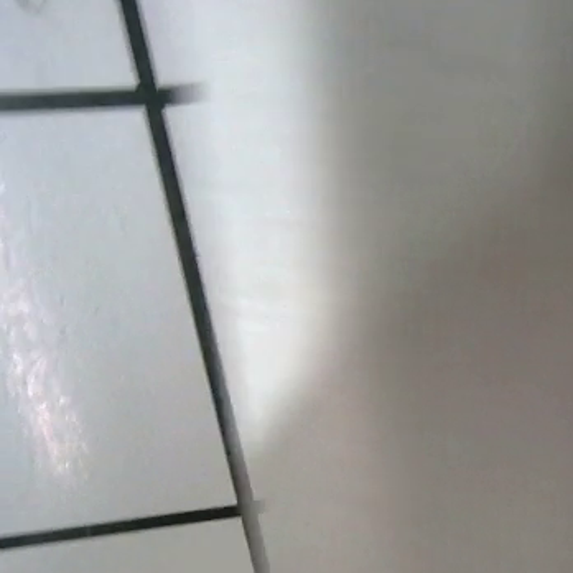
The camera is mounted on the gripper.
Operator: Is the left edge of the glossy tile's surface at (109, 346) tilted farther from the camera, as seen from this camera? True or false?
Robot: True
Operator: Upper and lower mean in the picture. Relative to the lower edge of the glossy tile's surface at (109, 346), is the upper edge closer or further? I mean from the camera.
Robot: Closer
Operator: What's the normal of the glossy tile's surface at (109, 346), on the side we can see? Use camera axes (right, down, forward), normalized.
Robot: x=-0.15, y=0.17, z=-0.97
